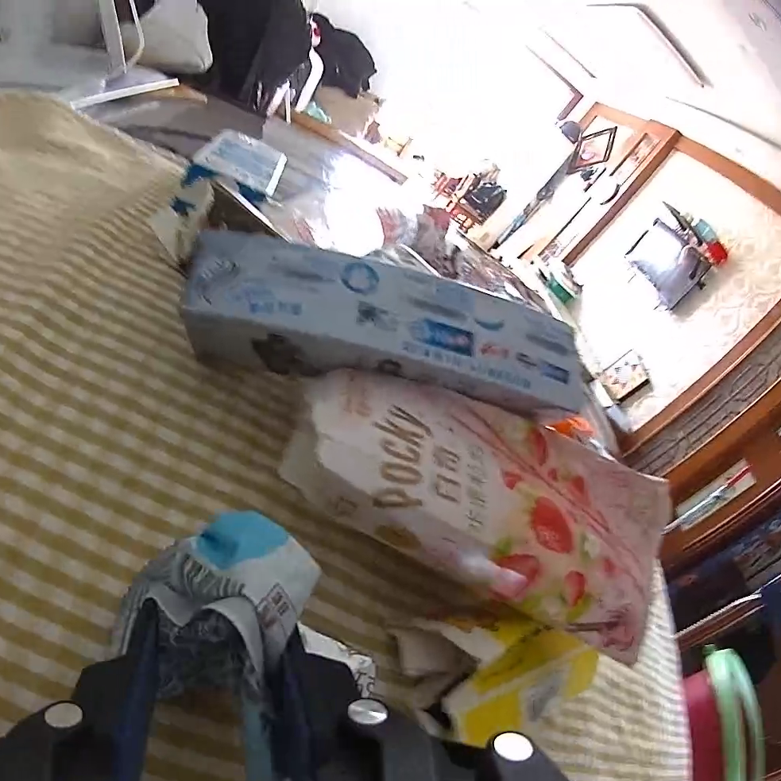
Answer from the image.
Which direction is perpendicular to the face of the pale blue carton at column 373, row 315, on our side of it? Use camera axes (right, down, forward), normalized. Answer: [0.22, -0.32, -0.92]
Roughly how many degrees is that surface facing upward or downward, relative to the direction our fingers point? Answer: upward by 22°
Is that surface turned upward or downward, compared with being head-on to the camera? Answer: upward
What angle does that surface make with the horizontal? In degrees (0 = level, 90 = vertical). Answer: 39°
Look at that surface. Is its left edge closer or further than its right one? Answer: closer
